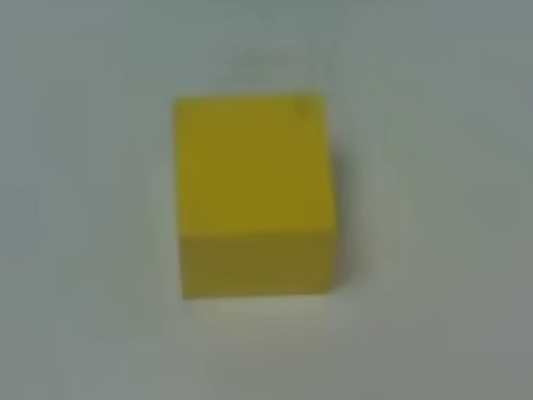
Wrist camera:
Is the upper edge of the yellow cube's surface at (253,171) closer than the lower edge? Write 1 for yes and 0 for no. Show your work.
Normal (right, down, forward): x=0.03, y=-0.44, z=-0.90
Result: 0

